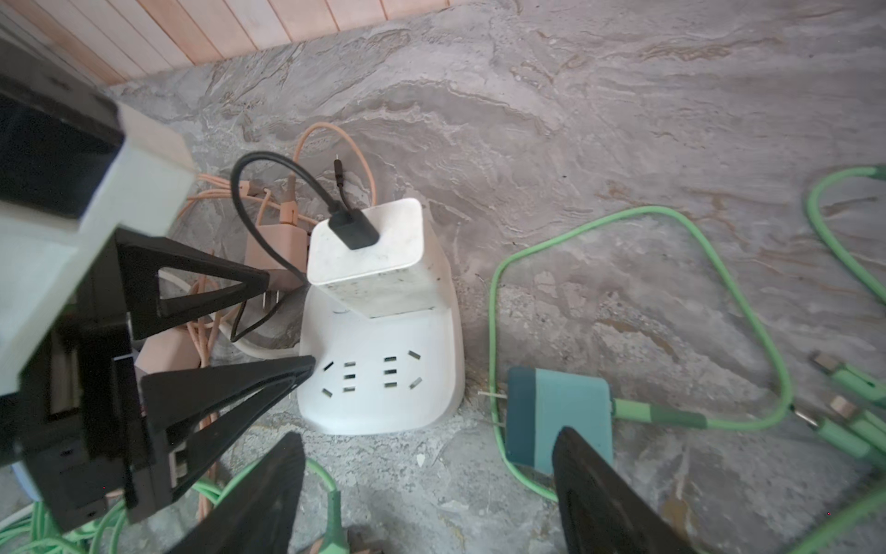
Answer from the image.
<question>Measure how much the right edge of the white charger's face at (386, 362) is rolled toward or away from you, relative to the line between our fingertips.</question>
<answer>18° toward</answer>
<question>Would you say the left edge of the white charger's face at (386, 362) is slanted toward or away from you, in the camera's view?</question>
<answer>Away</answer>
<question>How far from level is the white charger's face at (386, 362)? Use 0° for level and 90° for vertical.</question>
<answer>1°</answer>
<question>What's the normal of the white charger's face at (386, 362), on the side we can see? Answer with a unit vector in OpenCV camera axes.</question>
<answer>[-0.23, -0.35, -0.91]</answer>
